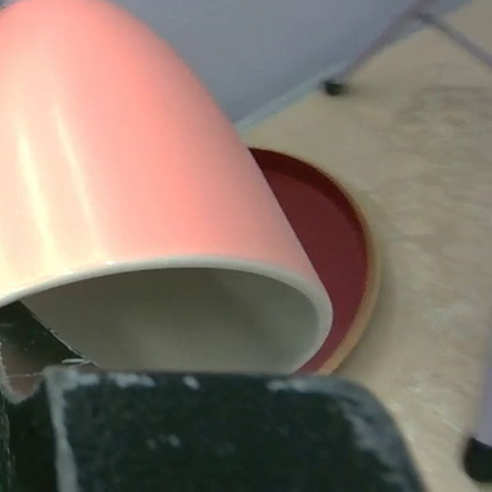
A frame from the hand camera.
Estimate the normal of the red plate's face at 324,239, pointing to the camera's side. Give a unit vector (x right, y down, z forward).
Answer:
[-0.43, -0.50, -0.75]
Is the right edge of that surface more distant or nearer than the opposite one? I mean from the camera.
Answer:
Nearer
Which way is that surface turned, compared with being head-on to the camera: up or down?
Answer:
Up
